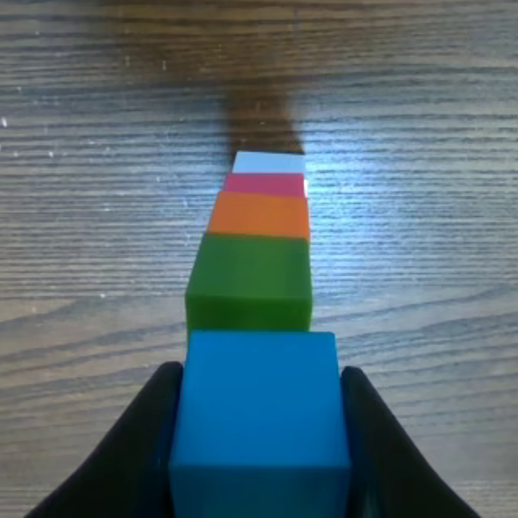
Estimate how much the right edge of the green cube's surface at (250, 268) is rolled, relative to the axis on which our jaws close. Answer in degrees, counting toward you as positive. -1
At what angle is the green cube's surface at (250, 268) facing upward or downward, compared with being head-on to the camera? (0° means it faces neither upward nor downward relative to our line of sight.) Upward by 57°
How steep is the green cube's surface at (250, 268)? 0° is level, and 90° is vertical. 87°
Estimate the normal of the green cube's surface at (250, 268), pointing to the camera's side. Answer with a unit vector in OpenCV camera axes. (0.04, -0.85, -0.53)
